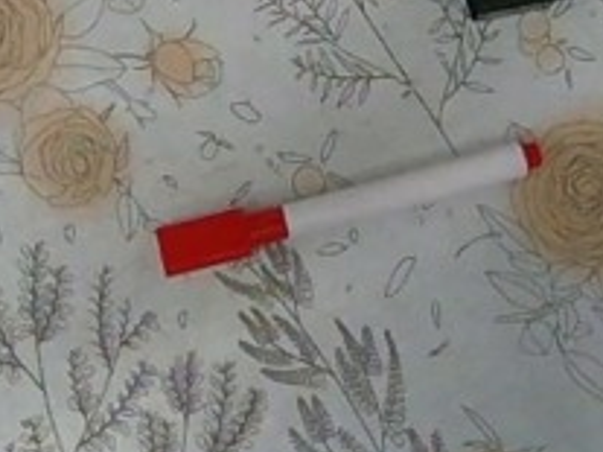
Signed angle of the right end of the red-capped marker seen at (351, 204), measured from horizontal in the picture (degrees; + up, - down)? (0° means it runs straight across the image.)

15

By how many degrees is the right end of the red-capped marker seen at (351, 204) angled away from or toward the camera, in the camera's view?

7° away

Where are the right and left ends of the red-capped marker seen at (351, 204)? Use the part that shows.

(541, 154) and (160, 254)

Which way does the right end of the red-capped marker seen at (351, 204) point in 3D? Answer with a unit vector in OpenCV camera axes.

x=0.97, y=-0.25, z=0.07

